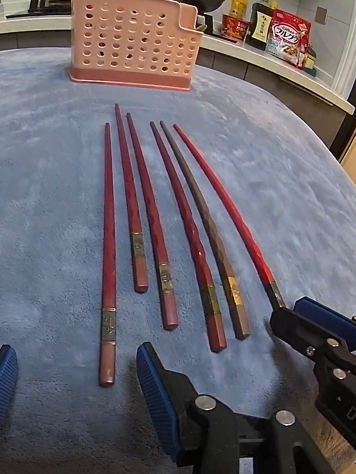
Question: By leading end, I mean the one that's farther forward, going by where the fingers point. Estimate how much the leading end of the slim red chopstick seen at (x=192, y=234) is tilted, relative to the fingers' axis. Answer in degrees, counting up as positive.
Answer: 42

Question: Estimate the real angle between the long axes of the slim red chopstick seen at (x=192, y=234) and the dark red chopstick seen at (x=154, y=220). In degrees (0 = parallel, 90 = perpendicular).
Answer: 1°

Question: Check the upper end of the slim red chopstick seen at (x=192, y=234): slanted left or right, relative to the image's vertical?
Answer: left

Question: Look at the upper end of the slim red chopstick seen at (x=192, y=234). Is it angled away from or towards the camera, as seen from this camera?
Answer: away

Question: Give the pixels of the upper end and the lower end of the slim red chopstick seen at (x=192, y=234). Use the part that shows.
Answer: (x=151, y=121) and (x=219, y=352)

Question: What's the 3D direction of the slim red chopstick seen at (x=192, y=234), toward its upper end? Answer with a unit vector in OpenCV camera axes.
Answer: (-0.20, -0.77, 0.61)

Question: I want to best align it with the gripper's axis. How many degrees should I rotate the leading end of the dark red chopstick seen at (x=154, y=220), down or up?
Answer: turn it 42° down

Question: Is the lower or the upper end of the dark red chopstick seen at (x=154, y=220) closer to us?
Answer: lower

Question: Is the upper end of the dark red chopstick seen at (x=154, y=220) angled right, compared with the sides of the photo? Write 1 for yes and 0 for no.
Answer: 0

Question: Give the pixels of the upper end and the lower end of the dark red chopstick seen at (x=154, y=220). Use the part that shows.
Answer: (x=127, y=113) and (x=171, y=330)

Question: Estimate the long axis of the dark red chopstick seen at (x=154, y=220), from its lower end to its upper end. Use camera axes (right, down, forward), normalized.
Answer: (-0.18, -0.76, 0.62)

